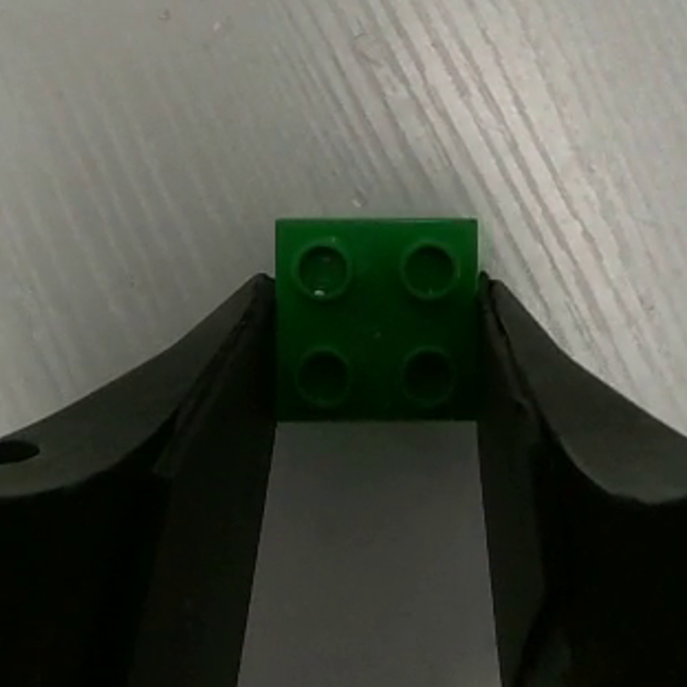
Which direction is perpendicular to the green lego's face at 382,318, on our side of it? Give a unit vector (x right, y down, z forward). x=-0.03, y=0.13, z=-0.99
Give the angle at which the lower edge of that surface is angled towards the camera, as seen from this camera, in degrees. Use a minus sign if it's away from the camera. -6
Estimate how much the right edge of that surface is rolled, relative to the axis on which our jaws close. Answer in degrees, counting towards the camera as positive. -3
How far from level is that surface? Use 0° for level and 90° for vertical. 2°
